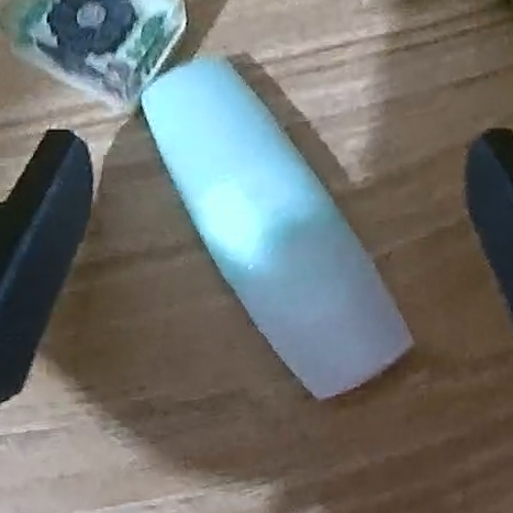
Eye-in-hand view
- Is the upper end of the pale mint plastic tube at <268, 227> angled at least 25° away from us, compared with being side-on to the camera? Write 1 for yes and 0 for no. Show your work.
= Ends: upper <176, 67>; lower <366, 381>
Axis, lower to upper (right, down, forward): x=-0.49, y=-0.85, z=0.20
Result: 0
